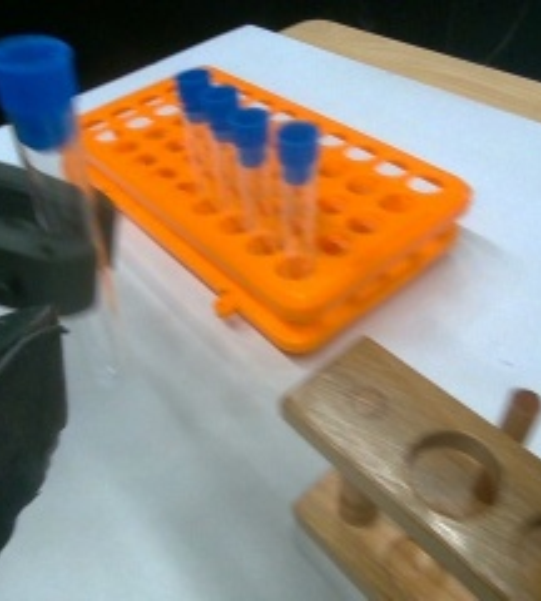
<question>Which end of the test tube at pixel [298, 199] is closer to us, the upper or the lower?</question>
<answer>upper</answer>
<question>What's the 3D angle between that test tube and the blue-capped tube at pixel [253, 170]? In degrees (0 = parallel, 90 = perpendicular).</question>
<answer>2 degrees</answer>
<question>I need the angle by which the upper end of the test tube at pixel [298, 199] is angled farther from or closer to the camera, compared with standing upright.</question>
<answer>4 degrees closer</answer>
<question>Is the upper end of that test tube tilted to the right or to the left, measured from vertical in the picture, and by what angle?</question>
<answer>1 degree left</answer>
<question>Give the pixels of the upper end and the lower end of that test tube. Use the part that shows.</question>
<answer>[297, 121] and [299, 274]</answer>
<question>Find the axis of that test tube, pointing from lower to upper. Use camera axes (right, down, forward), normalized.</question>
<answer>(-0.05, -0.64, -0.77)</answer>
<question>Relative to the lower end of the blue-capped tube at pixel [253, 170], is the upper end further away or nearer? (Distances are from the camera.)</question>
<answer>nearer</answer>
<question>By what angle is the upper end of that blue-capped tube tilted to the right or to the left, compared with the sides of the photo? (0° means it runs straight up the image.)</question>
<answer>5 degrees left</answer>
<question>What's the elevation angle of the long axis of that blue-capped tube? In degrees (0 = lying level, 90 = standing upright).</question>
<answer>83 degrees</answer>
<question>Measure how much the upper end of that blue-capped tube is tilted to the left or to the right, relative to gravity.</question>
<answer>2 degrees right</answer>
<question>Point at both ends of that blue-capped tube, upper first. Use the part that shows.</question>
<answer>[248, 108] and [257, 228]</answer>
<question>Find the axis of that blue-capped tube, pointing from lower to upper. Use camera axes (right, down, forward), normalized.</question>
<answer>(-0.04, -0.61, -0.79)</answer>
